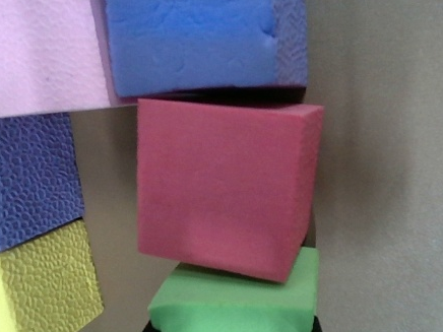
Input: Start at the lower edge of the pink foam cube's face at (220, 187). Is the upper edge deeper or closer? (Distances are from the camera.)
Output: Closer
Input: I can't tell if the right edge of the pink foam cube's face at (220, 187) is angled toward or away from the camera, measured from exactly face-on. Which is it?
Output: Toward
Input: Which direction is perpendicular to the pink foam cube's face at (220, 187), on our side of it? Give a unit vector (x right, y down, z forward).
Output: (-0.34, 0.18, -0.92)
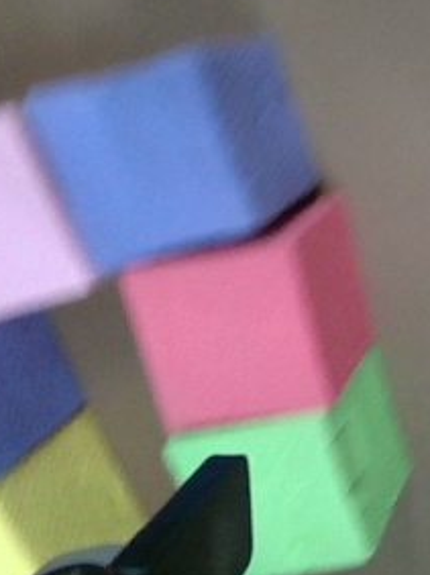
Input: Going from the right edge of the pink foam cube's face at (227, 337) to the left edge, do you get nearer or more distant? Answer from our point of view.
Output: More distant
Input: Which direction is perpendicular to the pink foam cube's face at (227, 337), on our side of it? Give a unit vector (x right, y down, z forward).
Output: (-0.42, 0.34, -0.84)
